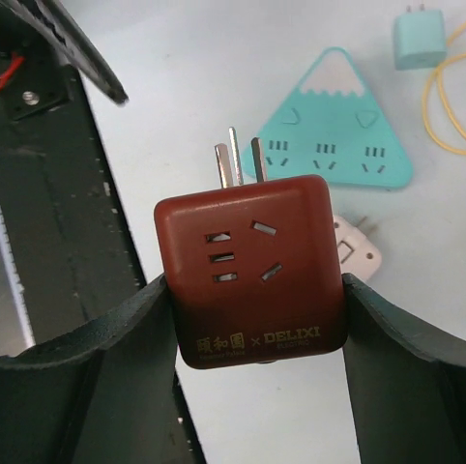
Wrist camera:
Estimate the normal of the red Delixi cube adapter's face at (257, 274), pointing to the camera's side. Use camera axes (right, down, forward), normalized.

[-0.12, 0.09, -0.99]

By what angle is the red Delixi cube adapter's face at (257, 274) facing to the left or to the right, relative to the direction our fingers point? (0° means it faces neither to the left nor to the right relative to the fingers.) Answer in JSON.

{"direction": "left", "degrees": 2}

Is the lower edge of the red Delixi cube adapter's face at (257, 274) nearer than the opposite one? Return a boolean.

False

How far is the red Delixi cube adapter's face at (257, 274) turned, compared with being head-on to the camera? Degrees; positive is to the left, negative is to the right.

3

